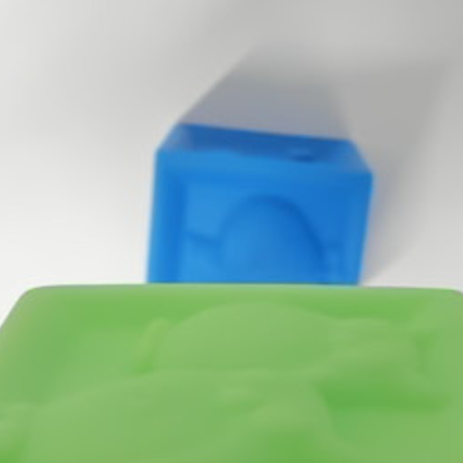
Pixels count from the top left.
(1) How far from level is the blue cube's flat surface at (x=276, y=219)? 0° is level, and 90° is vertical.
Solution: 1°
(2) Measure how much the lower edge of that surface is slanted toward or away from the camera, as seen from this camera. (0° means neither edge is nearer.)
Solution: Away from the camera by 12°
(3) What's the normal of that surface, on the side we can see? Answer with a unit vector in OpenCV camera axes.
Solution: x=-0.02, y=0.22, z=-0.97
